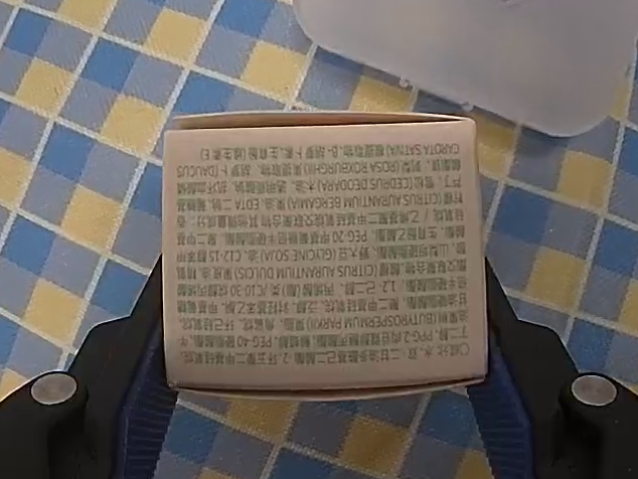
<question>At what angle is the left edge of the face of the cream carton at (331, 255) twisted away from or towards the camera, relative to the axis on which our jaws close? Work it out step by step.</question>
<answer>Normal (right, down, forward): x=0.01, y=-0.06, z=-1.00
Line between the fingertips: x=1.00, y=0.00, z=0.01
Result: 0 deg</answer>
